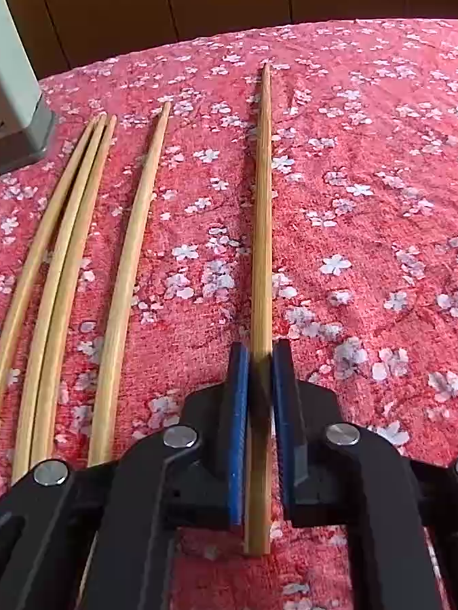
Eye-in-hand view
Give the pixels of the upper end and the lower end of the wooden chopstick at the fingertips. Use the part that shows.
(264, 63) and (258, 556)

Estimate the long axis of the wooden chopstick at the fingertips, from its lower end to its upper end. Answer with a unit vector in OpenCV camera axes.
[0.06, -0.84, 0.54]

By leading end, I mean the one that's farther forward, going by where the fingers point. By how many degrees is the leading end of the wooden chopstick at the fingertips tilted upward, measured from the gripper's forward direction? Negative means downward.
35

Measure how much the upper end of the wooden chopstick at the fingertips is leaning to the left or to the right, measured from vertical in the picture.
1 degree to the right

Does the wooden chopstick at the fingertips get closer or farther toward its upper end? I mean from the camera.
farther

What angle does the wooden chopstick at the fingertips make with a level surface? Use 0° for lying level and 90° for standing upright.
0 degrees

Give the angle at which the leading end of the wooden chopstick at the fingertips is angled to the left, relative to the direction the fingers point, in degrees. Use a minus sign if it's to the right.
-1

